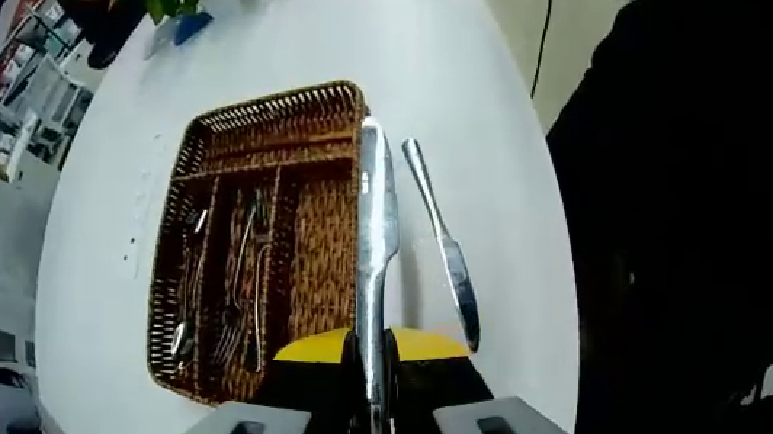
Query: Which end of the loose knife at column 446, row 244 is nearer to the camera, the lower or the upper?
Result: The lower end.
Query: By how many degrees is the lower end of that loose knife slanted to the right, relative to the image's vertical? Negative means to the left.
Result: 19
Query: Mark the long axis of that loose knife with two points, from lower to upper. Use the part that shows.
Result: column 480, row 350 and column 406, row 139
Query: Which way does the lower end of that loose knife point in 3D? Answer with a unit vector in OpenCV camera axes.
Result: [0.28, 0.89, -0.36]
